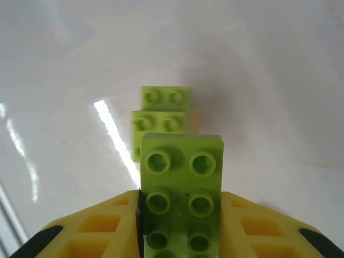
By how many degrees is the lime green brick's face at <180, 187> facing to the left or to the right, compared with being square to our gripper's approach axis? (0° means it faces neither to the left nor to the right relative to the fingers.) 5 degrees left.
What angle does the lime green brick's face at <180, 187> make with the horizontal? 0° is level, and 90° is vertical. 6 degrees.
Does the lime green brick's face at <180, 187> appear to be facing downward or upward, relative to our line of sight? Down.
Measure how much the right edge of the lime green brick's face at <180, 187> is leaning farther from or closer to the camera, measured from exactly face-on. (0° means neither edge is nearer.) 4 degrees closer.
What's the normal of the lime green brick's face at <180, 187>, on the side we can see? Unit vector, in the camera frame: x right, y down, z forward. [-0.11, 0.16, -0.98]
